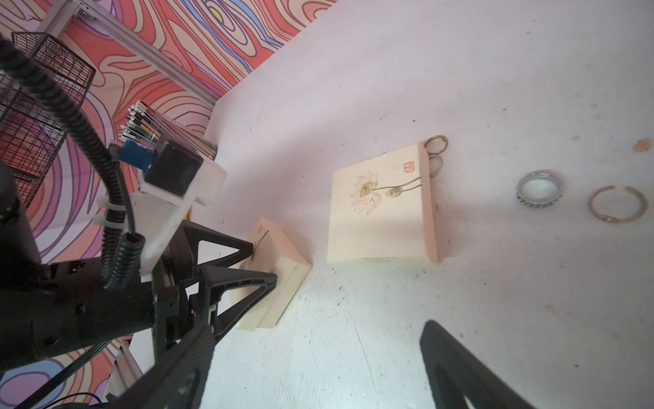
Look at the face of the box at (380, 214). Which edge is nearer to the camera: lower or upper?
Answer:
the lower edge
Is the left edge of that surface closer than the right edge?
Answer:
no
